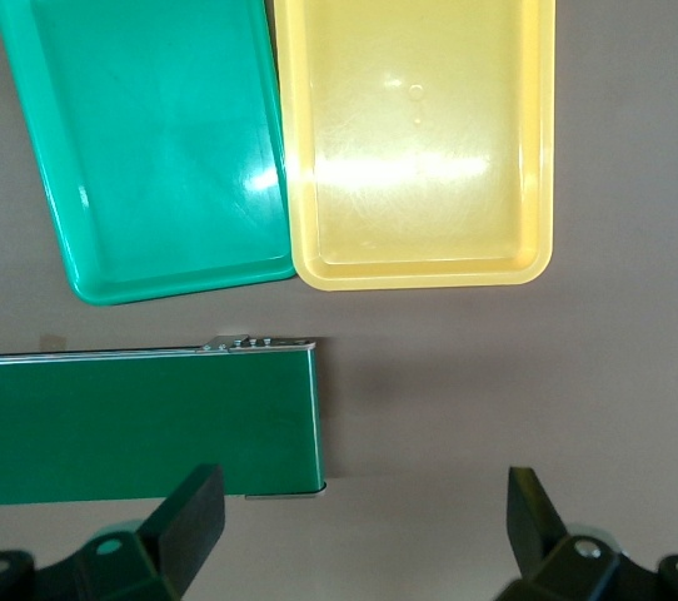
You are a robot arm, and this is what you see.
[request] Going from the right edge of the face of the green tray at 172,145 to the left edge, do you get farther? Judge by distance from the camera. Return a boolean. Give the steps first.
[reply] Normal (right, down, forward): x=-0.13, y=0.16, z=-0.98
Result: true
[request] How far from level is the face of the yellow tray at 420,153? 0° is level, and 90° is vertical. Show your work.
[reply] Normal (right, down, forward): x=-0.14, y=0.17, z=-0.98
Up: x=-0.13, y=0.17, z=-0.98
Result: 0 degrees
